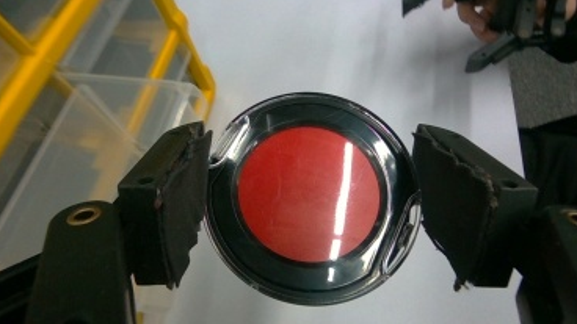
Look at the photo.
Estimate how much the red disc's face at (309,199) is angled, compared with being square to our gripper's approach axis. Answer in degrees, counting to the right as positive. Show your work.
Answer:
Normal (right, down, forward): (0.04, -0.40, -0.92)
Fingers: (-0.03, -0.37, 0.93)
Result: 1
